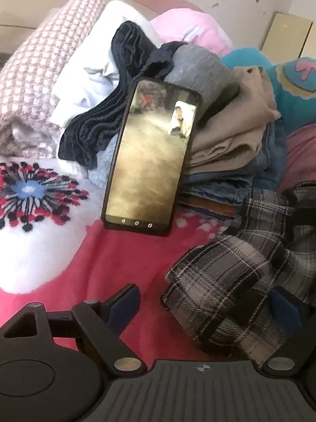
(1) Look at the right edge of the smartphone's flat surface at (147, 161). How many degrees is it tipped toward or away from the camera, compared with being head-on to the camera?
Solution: 9° away from the camera
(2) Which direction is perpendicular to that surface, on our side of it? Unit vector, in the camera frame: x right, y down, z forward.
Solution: [0.20, 0.15, -0.97]
